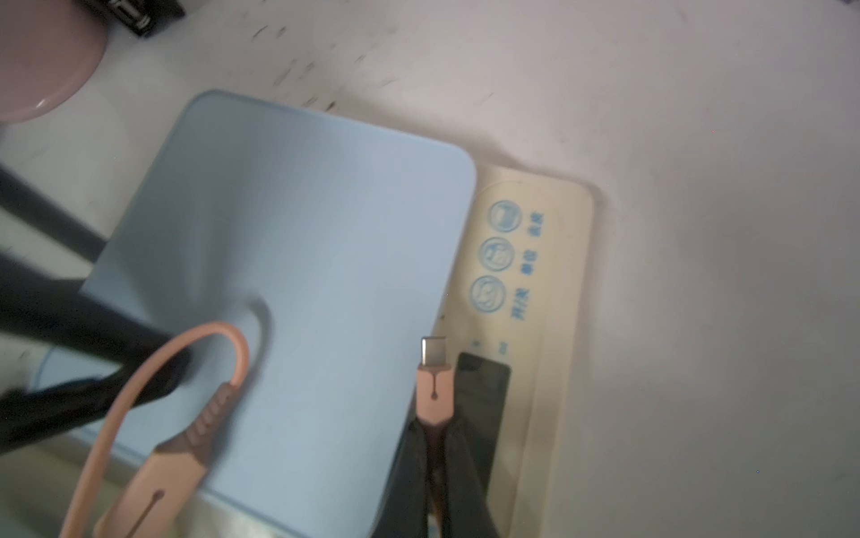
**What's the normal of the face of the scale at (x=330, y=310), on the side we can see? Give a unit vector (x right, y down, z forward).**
[-0.05, -0.29, -0.95]

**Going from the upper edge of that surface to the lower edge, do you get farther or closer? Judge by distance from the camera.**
Closer.

